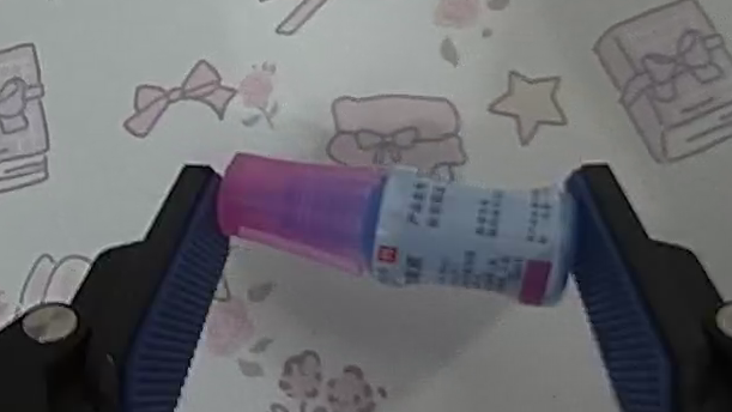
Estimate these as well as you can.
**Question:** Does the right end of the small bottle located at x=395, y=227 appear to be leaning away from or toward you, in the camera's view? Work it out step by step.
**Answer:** Ends: right x=572, y=253; left x=219, y=192
Axis, left to right (right, down, forward): x=0.96, y=0.17, z=-0.22
Result: toward

